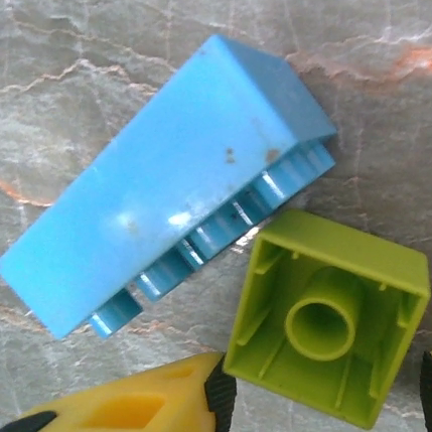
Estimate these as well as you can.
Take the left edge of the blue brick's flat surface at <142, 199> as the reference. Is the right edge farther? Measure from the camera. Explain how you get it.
Normal (right, down, forward): [-0.44, 0.23, -0.87]
Result: no

